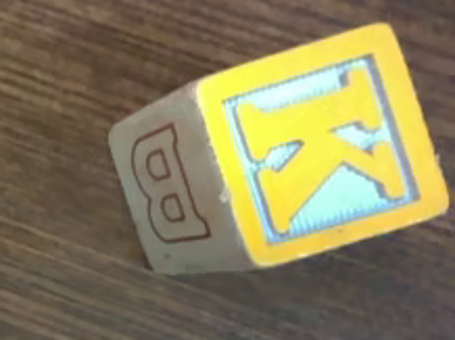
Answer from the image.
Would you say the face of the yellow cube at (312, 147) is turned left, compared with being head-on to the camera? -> no
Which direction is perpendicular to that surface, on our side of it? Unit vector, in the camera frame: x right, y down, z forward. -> [0.49, -0.19, -0.85]
